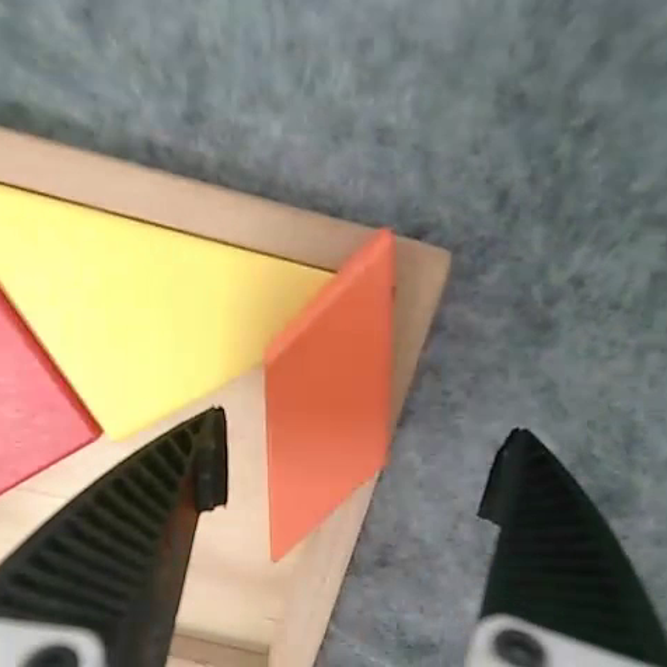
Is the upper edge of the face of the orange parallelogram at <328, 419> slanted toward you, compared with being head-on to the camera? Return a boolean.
True
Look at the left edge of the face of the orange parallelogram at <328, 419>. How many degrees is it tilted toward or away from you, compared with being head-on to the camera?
2 degrees away
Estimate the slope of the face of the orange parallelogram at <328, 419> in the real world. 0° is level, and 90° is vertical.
7 degrees
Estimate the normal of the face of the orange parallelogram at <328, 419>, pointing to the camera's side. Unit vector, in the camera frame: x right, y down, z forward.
(-0.02, 0.30, -0.95)
